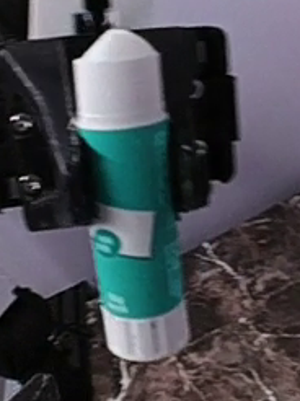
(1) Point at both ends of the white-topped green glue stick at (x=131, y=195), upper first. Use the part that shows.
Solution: (x=113, y=29) and (x=156, y=360)
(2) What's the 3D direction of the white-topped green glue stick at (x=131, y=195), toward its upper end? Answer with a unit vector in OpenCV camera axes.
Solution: x=-0.11, y=-0.95, z=-0.31
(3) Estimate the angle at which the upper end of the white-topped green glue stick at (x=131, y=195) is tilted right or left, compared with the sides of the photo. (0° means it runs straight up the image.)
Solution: left by 7 degrees
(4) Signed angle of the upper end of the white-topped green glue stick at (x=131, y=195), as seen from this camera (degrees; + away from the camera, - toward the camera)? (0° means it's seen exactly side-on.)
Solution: -19
